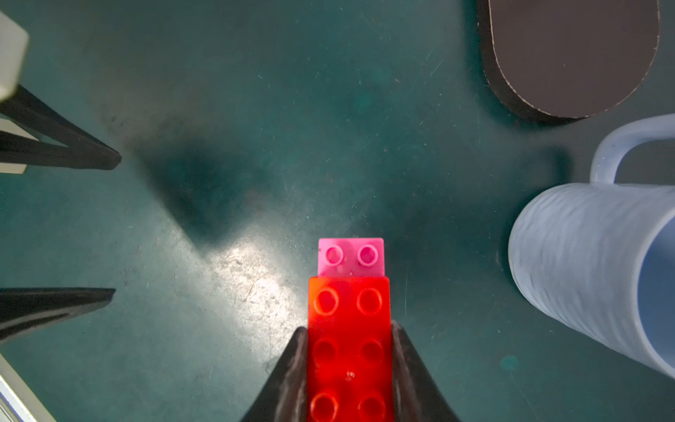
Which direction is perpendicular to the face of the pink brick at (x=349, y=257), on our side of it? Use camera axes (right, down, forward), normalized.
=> x=-0.09, y=-0.20, z=-0.98
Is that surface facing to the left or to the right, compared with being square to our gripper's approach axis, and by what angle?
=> 5° to the left
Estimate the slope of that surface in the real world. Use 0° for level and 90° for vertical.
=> 15°
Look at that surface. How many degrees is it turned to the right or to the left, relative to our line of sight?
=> 2° to the left
